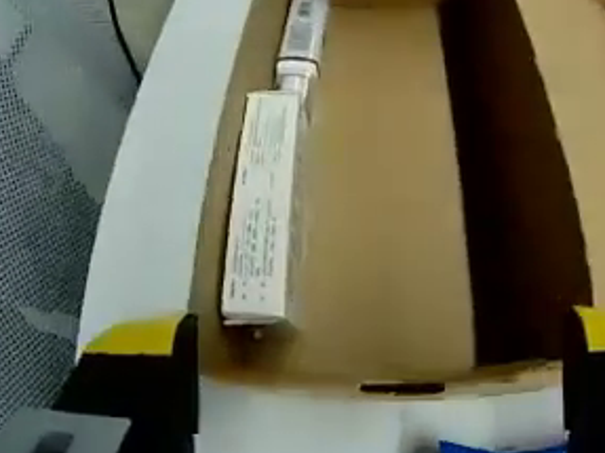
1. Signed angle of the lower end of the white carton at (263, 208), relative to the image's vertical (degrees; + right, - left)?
-5
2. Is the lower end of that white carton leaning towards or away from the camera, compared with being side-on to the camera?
Towards.
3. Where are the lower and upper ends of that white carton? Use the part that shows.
(256, 326) and (276, 90)
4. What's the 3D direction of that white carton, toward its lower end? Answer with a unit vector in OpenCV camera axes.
(-0.04, 0.93, -0.36)
